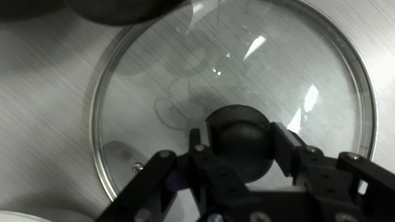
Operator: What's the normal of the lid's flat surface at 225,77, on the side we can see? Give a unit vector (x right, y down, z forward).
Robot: (-0.04, 0.13, -0.99)
